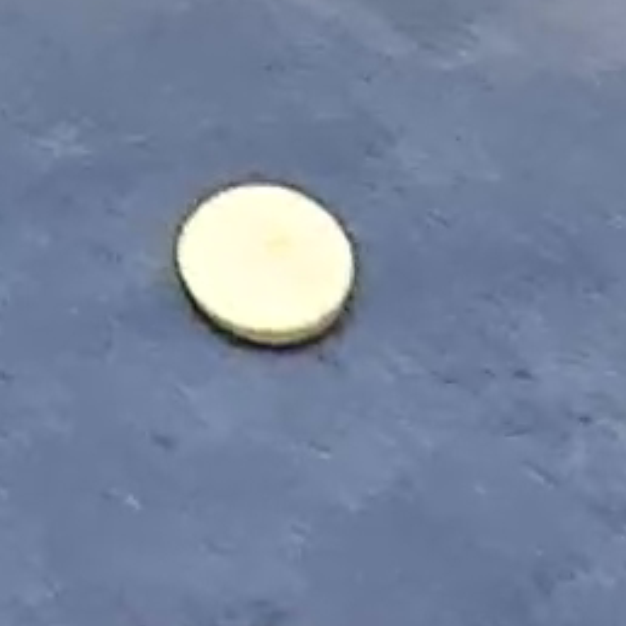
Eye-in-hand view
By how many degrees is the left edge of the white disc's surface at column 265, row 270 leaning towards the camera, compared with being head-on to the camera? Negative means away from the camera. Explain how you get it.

Normal (right, down, forward): x=0.06, y=-0.45, z=-0.89
Result: 2

